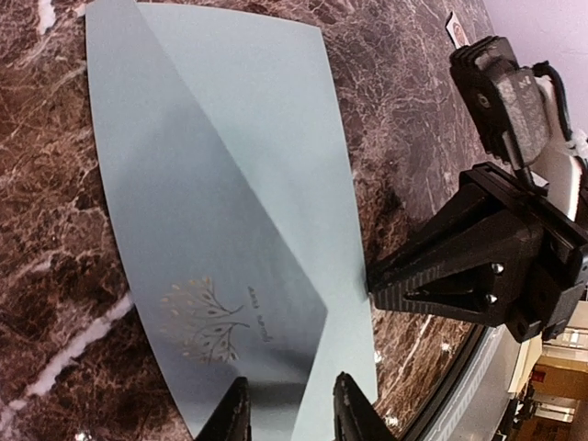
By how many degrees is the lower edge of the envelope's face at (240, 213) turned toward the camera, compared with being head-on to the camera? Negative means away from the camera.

1

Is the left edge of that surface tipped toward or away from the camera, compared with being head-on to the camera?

toward the camera

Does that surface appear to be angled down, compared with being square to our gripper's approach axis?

no

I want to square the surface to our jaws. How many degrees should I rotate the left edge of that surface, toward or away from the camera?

turn it 39 degrees away from the camera

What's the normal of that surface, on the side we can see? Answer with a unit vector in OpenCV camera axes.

(0.64, 0.00, -0.77)

